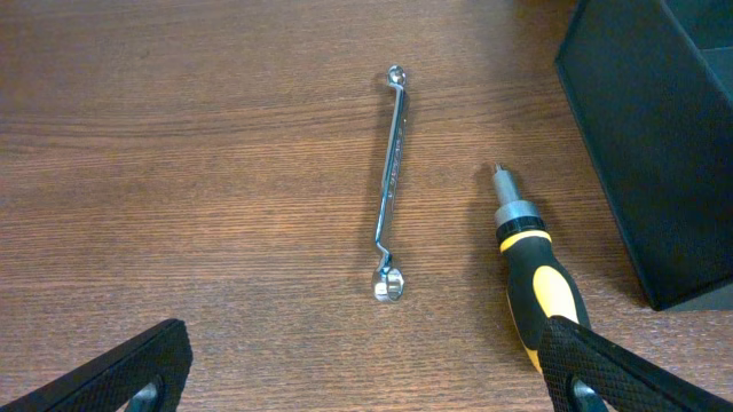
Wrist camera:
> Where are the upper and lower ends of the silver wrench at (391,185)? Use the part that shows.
(404,66) and (377,301)
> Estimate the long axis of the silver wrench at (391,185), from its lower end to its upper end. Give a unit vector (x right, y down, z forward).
[0.13, -0.88, 0.46]
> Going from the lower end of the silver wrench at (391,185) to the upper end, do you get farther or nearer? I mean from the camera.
Farther.
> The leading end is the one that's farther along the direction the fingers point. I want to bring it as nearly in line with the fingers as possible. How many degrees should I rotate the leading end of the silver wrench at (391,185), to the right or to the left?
Turn it 8° to the left.
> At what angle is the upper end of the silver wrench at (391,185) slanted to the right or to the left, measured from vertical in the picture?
6° to the right.
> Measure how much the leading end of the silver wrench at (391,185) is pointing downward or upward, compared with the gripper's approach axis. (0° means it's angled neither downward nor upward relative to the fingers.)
36° upward.
